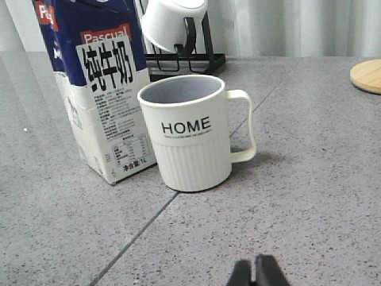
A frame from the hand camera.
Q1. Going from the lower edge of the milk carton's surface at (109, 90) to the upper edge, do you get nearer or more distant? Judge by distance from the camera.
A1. Nearer

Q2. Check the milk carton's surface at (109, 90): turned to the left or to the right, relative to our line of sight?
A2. Right

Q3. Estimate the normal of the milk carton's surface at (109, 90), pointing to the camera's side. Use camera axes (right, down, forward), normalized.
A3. x=0.56, y=0.30, z=-0.77

